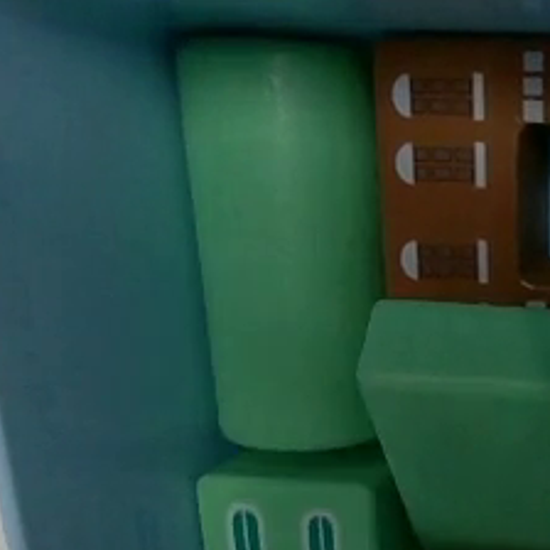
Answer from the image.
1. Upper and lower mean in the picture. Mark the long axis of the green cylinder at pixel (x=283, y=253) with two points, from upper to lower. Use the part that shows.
(x=276, y=37) and (x=291, y=451)
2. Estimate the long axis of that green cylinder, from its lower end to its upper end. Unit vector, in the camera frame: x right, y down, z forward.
[0.00, -0.99, -0.14]
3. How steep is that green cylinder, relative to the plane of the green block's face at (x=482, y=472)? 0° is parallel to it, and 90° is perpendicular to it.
29 degrees
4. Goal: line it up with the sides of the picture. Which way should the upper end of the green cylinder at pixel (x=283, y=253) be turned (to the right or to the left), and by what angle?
turn it 2 degrees right
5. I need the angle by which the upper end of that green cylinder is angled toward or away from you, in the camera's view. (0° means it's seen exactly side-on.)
7 degrees toward
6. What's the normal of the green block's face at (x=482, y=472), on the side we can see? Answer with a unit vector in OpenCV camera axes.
[-0.32, 0.59, -0.74]
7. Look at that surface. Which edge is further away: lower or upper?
lower
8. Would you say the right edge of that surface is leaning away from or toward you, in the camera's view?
toward
